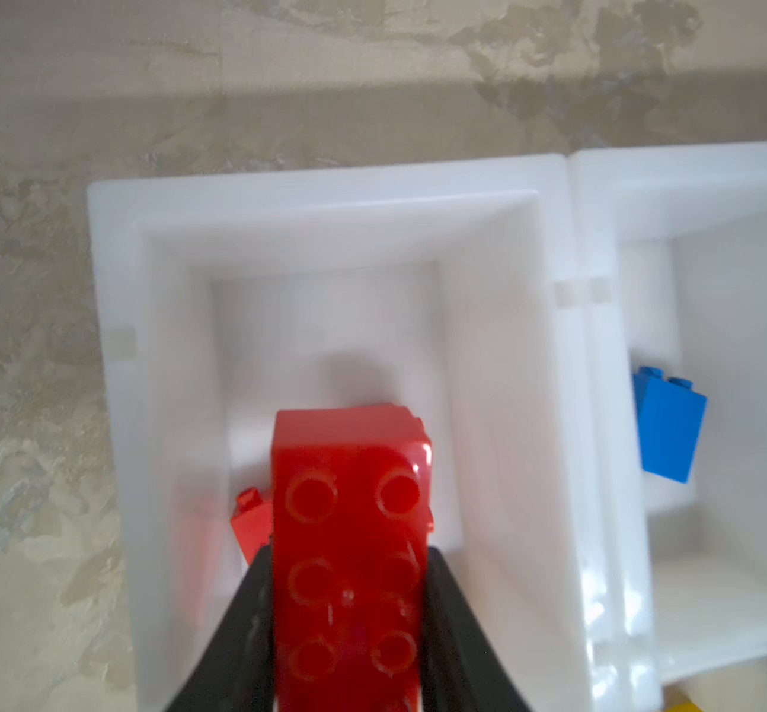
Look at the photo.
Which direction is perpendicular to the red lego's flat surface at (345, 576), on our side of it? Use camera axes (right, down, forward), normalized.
[0.12, 0.11, -0.99]
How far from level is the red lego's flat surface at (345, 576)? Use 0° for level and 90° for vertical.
7°
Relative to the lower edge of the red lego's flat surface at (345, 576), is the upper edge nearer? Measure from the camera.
Yes
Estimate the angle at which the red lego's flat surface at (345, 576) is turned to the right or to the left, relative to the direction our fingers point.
To the right by 3°
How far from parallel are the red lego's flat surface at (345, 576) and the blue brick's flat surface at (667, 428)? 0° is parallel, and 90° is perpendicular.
6°
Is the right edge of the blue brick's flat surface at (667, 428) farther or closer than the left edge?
Farther
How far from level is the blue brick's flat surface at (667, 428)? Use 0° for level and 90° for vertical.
2°
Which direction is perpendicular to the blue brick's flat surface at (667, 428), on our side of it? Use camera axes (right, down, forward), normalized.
[0.15, 0.01, -0.99]
